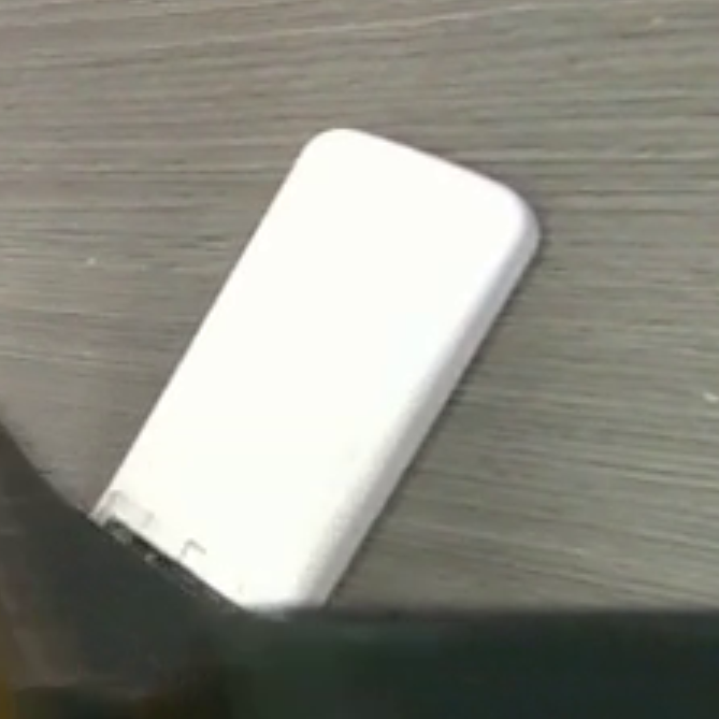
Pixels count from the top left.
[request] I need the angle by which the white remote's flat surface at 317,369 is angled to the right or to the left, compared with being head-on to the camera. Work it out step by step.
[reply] Normal (right, down, forward): [-0.32, -0.23, -0.92]
Result: Left by 21 degrees.
